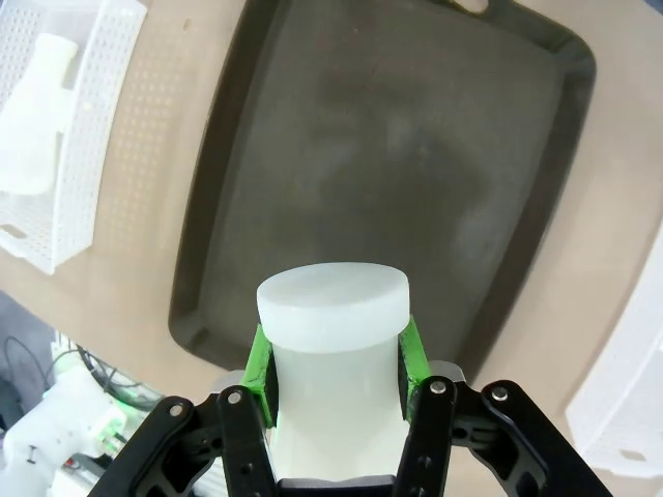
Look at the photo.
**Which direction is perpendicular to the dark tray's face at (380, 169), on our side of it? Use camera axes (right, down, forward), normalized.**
(-0.16, 0.25, -0.96)

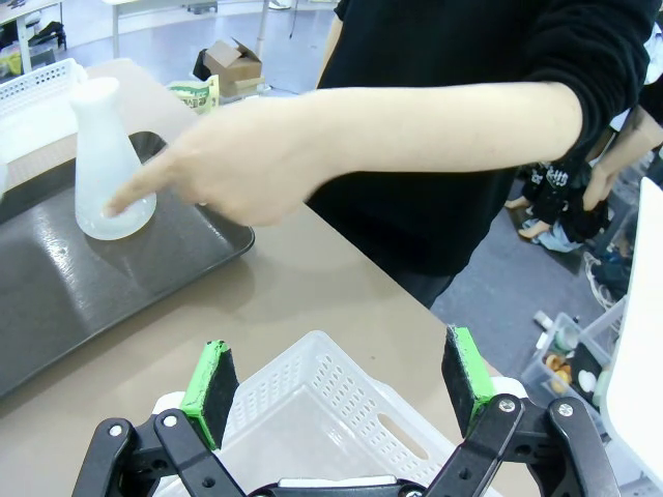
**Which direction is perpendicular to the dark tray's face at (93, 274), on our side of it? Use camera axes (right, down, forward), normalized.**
(0.19, -0.65, -0.74)

